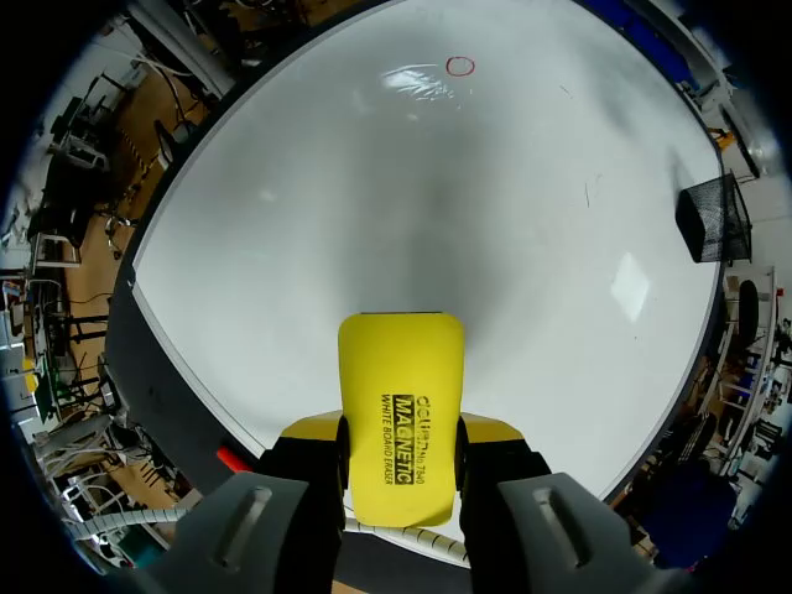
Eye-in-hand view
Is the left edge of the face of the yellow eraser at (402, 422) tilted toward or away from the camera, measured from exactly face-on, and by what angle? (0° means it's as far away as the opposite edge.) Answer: 0 degrees
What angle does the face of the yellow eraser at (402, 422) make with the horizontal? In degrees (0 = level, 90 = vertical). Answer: 6 degrees
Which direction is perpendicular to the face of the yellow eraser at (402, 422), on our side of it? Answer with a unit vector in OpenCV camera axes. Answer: [-0.02, -0.09, -1.00]
